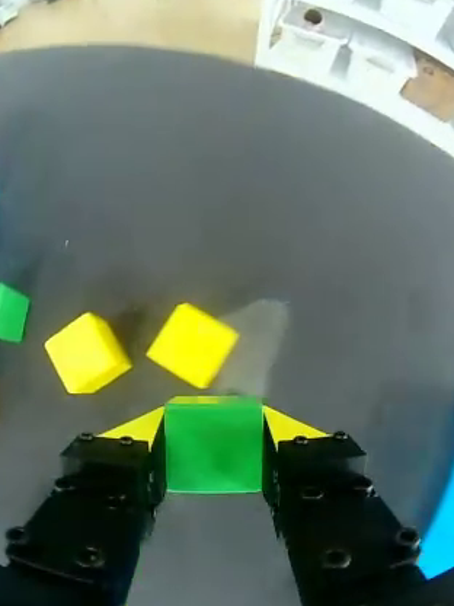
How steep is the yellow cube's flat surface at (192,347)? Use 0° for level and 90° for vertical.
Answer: 6 deg
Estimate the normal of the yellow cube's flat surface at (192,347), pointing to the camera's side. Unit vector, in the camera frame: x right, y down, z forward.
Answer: [0.10, -0.21, -0.97]
